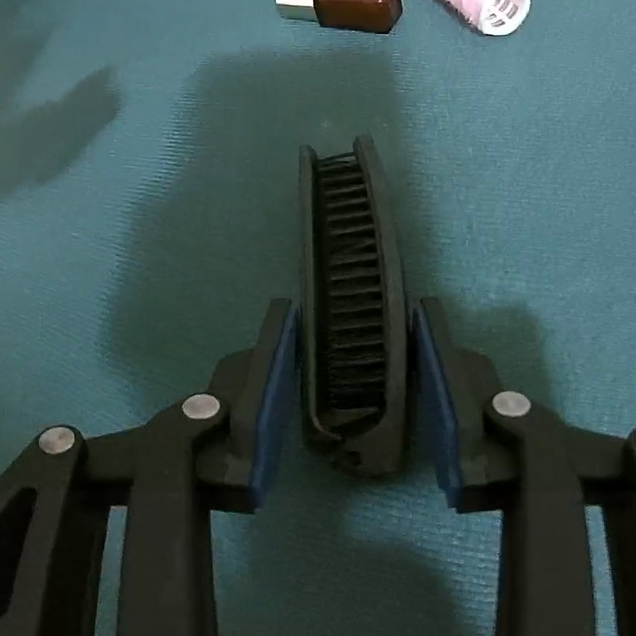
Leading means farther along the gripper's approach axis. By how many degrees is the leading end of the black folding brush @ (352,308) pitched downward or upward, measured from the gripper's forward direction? 41° upward
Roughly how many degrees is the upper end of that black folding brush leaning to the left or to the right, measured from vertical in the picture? 2° to the left
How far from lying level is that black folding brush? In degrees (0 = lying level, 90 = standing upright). 3°
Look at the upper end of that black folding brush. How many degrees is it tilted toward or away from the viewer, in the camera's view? 22° away from the viewer
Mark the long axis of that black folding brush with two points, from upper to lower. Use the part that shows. (346,136) and (358,478)
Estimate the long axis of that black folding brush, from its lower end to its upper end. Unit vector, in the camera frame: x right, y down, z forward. (0.00, -0.95, 0.32)
